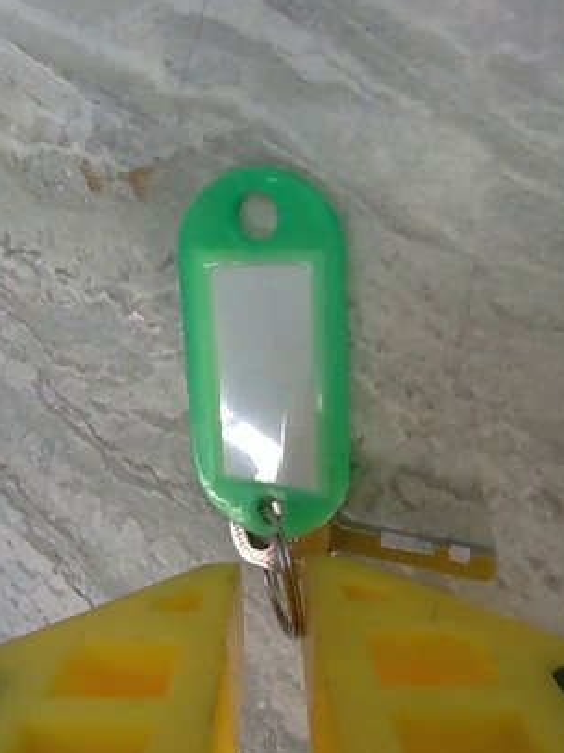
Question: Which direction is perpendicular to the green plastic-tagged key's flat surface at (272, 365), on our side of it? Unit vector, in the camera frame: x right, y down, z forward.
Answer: [-0.32, 0.27, -0.91]

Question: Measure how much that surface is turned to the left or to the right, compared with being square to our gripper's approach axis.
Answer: 21 degrees to the left.

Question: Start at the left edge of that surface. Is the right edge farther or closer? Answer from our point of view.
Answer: Closer.

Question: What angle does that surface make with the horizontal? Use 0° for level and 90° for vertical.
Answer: 6 degrees.

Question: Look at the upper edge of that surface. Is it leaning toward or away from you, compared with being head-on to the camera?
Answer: Toward me.

